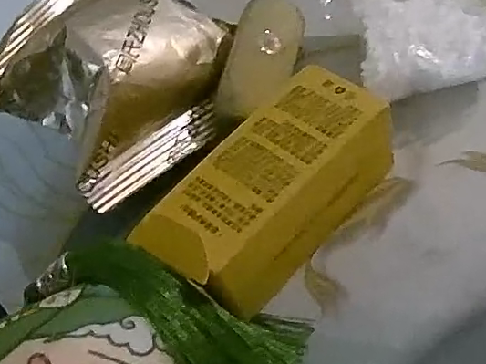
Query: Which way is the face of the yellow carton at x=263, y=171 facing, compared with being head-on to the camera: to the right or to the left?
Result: To the left
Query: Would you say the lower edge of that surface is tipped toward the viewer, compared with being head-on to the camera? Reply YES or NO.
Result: YES
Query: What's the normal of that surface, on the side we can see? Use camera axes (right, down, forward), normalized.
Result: [-0.19, -0.58, -0.79]
